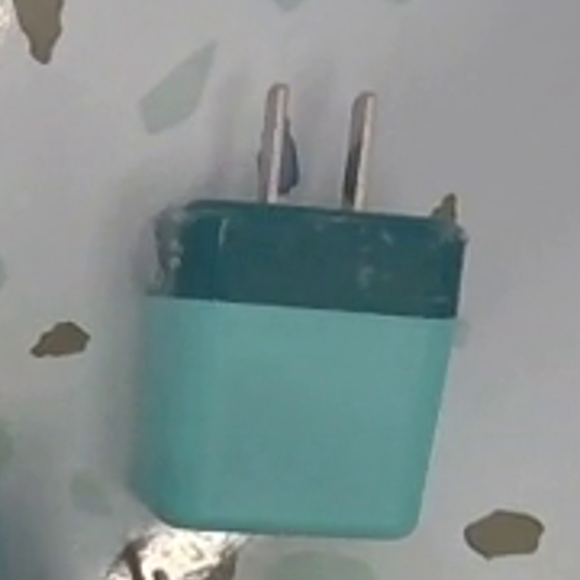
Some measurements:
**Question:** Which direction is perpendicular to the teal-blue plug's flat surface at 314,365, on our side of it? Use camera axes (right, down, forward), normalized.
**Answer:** x=0.26, y=0.02, z=-0.97

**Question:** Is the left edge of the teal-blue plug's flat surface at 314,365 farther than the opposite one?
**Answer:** No

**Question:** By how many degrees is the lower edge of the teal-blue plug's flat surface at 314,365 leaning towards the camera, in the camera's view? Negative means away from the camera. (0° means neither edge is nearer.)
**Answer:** -4

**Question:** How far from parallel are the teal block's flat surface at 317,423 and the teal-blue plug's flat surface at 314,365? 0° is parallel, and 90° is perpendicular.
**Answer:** 1°

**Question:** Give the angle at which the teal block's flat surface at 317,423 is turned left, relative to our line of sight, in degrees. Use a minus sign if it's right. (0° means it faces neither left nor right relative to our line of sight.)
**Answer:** -16

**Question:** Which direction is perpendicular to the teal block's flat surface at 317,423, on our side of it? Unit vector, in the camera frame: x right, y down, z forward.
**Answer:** x=0.26, y=0.03, z=-0.97

